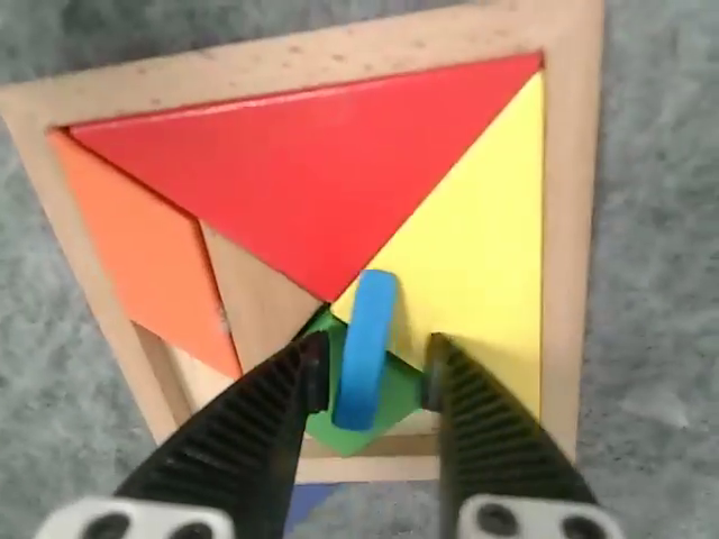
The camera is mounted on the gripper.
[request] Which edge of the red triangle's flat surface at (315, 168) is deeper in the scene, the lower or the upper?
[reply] The lower edge.
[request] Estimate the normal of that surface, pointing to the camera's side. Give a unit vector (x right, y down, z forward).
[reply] x=-0.04, y=0.48, z=-0.88
